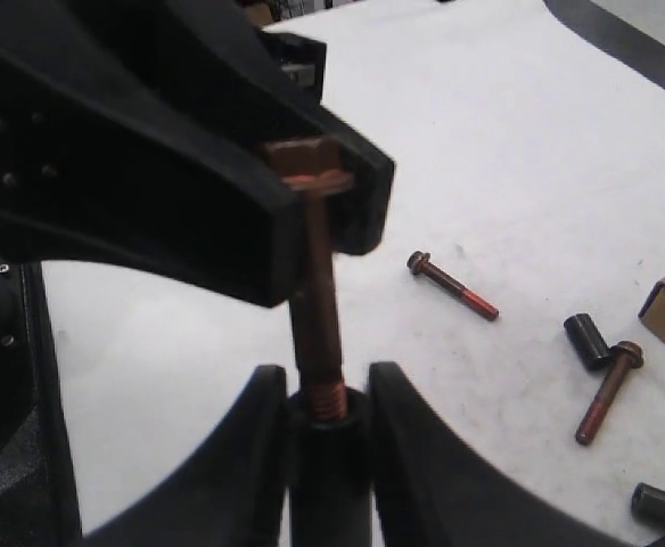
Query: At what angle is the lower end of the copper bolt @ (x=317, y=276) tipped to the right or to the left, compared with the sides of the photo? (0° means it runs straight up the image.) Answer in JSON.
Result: {"direction": "right", "degrees": 1}
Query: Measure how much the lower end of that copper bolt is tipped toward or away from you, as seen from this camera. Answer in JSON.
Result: {"direction": "away", "degrees": 17}
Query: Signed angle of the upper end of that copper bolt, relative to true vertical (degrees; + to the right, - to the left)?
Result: 6
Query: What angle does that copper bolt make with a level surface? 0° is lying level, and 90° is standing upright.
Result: 54°.
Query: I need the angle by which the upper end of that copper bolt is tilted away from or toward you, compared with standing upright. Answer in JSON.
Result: {"direction": "away", "degrees": 36}
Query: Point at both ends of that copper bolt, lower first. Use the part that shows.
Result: (x=320, y=420) and (x=314, y=137)
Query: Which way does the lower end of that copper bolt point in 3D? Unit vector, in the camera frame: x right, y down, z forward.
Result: (0.01, 0.96, 0.27)
